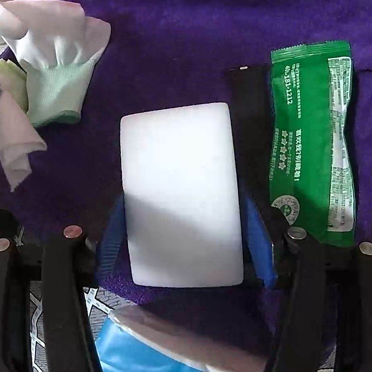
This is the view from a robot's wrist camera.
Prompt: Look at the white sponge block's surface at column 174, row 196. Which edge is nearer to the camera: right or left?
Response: Right.

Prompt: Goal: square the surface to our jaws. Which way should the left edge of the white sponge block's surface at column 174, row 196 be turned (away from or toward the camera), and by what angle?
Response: Turn it 18 degrees toward the camera.

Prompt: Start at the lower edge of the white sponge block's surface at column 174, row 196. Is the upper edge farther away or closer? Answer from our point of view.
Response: Farther away.

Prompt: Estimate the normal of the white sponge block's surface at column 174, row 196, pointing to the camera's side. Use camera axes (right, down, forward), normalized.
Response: [-0.30, -0.17, -0.94]

